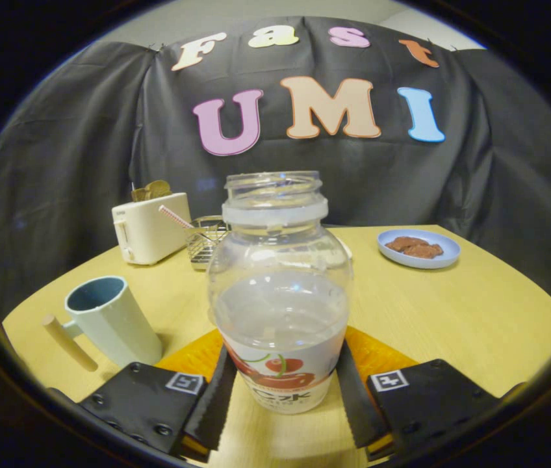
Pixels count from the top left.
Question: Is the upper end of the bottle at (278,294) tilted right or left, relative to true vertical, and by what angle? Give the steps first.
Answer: Ends: upper (269,172); lower (293,413)
Axis, lower to upper (right, down, forward): [-0.07, -1.00, -0.02]
Up: [-0.09, -0.95, -0.31]
Result: right by 2 deg

